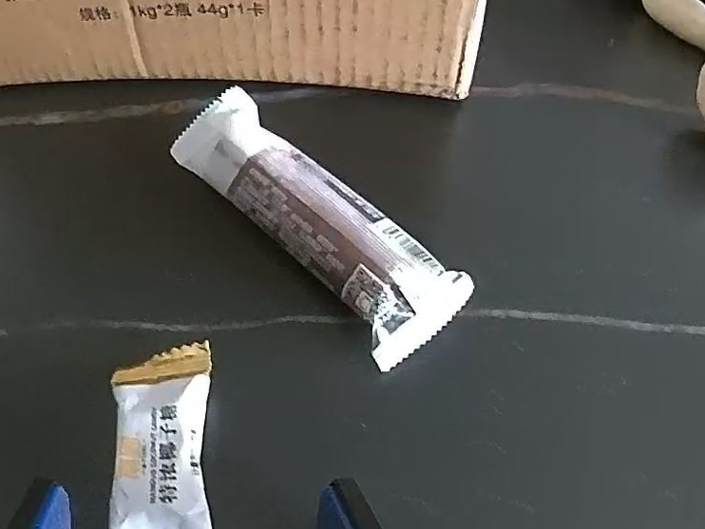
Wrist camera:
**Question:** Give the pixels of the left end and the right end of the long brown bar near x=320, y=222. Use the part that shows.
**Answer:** x=193, y=118 and x=441, y=332

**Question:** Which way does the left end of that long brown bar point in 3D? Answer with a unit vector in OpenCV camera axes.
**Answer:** x=-0.67, y=-0.61, z=0.42

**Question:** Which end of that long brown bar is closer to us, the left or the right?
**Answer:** Right

